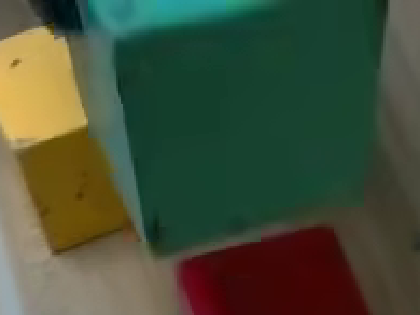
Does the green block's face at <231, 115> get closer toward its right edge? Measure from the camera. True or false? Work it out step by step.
Normal (right, down, forward): (0.28, 0.61, -0.74)
Result: false
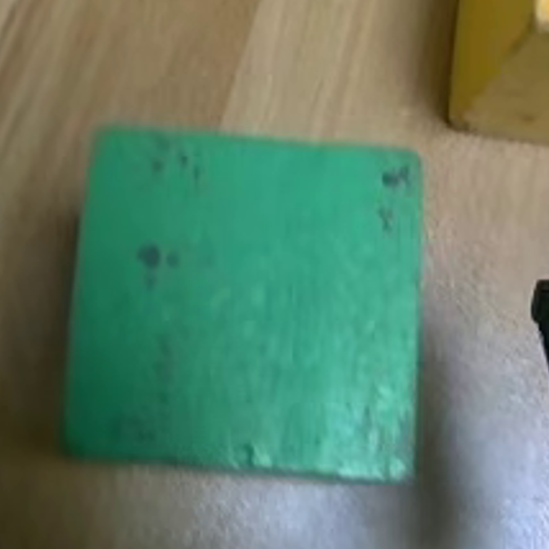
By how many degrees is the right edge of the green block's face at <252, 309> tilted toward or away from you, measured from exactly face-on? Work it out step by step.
Normal (right, down, forward): (0.11, -0.21, -0.97)
Result: 5° away
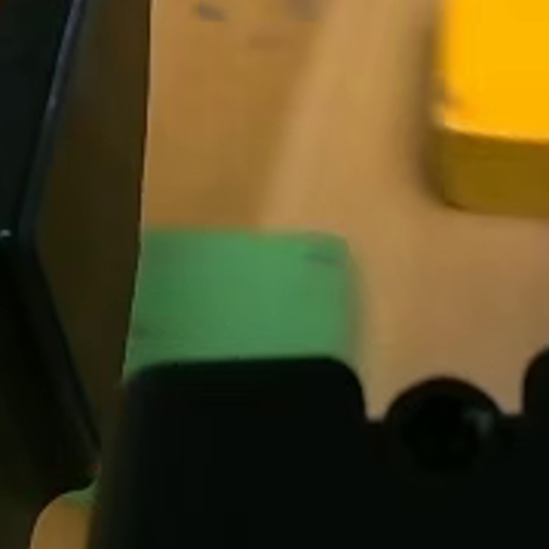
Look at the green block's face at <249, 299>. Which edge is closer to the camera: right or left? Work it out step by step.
Normal (right, down, forward): (-0.20, -0.29, -0.94)
Result: right
